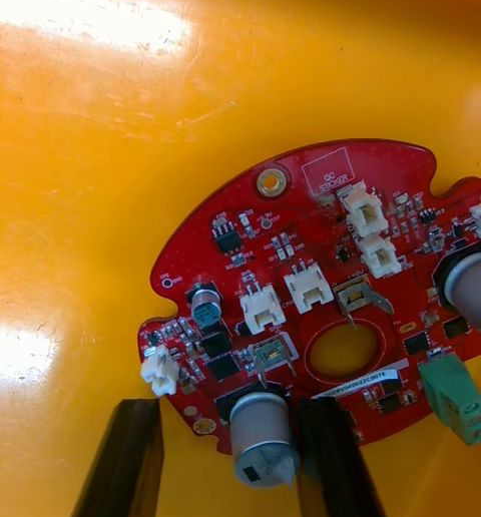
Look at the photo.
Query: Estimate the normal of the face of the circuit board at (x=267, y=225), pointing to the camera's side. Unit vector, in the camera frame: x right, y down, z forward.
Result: (0.10, 0.48, -0.87)
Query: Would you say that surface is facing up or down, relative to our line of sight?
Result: down
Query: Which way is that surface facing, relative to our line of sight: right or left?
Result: right
